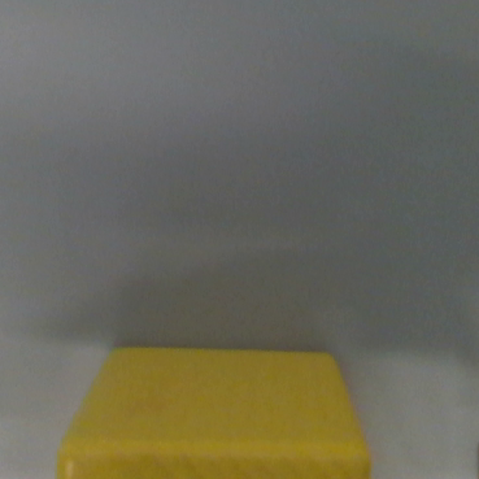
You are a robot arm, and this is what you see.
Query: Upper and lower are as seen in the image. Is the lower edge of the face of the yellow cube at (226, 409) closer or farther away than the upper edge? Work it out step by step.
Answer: Normal (right, down, forward): x=0.04, y=-0.98, z=-0.18
Result: Closer.
